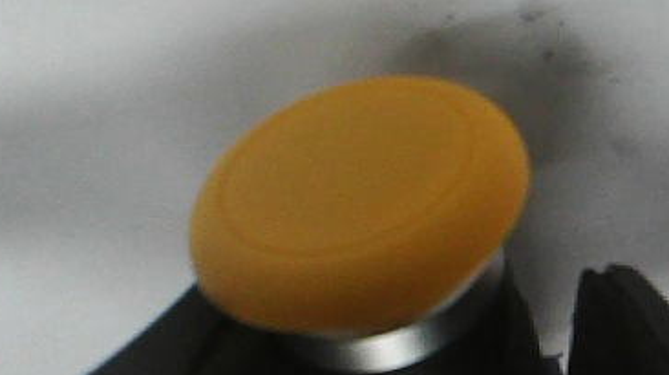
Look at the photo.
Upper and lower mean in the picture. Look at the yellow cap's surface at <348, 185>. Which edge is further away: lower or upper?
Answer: upper
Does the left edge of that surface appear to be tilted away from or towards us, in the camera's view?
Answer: away
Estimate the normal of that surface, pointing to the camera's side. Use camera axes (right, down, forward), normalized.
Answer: x=-0.23, y=-0.70, z=-0.68
